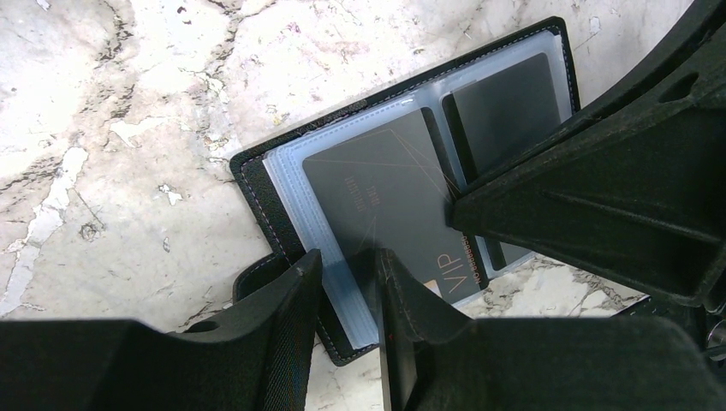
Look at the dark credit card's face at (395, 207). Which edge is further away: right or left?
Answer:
right
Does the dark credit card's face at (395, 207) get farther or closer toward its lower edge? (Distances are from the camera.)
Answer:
farther
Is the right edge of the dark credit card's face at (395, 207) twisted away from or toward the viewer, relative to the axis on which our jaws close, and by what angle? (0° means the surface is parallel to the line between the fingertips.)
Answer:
15 degrees away
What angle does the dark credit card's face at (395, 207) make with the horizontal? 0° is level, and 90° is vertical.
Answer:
2 degrees
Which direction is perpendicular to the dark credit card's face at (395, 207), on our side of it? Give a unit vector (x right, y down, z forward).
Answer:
[0.27, 0.14, -0.95]
